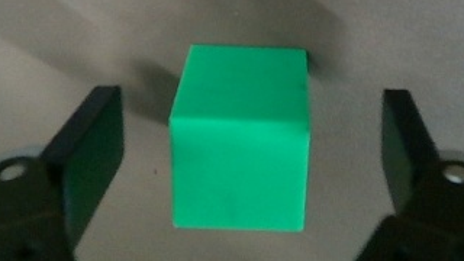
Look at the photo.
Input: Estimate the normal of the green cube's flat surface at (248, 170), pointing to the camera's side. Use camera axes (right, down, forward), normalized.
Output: (-0.10, 0.62, -0.78)
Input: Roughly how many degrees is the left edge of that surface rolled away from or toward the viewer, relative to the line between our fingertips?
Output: 1 deg away from the viewer.
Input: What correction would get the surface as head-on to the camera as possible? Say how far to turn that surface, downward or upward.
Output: Turn it 42 deg upward.
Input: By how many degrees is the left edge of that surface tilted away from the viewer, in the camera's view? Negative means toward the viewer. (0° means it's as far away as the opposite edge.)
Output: 5
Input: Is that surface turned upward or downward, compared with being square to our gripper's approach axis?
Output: Downward.
